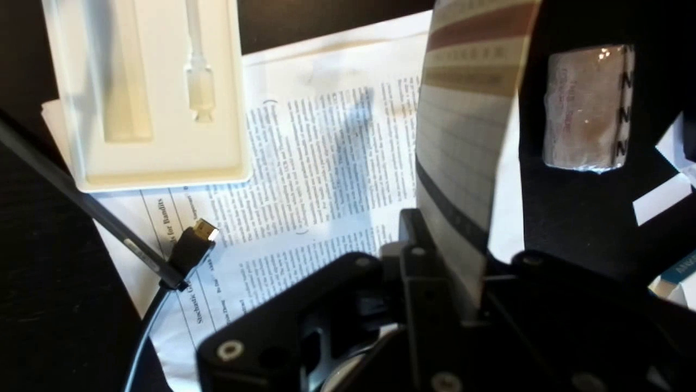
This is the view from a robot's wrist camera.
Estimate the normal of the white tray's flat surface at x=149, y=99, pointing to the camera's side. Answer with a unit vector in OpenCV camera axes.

(0.23, 0.21, -0.95)

